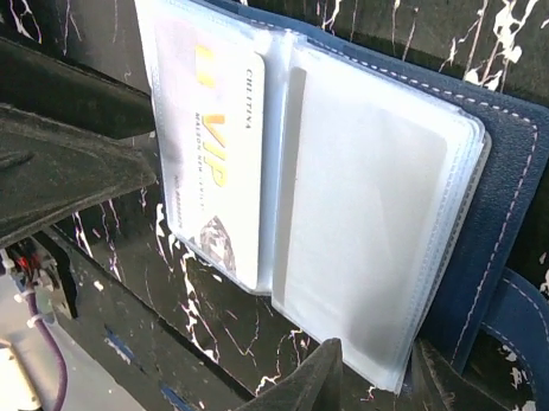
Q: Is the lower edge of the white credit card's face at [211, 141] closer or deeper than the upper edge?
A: deeper
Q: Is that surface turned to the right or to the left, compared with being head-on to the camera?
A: to the left
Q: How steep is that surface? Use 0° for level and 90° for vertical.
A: 2°
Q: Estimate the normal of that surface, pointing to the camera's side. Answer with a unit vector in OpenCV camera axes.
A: x=-0.75, y=0.30, z=-0.59
